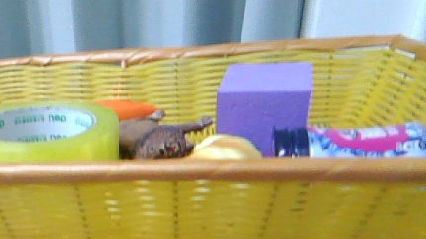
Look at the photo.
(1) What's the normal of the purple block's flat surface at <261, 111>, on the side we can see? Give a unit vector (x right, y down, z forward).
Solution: [-0.13, 0.29, -0.95]
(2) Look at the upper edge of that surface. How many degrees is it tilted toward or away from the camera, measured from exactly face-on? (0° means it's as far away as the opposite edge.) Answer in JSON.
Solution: {"direction": "toward", "degrees": 16}
